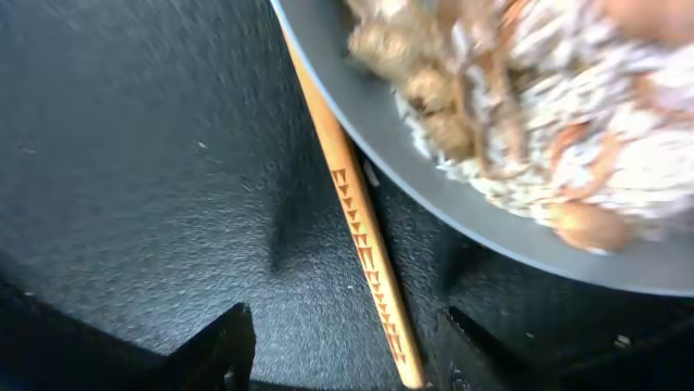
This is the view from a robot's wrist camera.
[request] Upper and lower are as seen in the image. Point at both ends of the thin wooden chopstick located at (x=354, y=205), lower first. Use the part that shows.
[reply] (x=420, y=387) and (x=291, y=31)
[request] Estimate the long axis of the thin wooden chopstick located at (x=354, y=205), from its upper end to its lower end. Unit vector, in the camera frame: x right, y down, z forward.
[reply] [0.33, 0.89, 0.31]
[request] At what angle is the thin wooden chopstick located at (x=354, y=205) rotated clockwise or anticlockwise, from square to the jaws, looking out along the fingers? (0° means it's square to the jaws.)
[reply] 20 degrees anticlockwise.
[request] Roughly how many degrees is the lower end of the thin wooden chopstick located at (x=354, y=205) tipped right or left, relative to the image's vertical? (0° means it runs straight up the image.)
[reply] 20 degrees right.
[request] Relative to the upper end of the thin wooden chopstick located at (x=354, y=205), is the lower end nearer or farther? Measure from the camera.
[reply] Farther.
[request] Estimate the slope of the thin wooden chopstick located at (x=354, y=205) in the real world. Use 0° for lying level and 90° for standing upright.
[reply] 3 degrees.
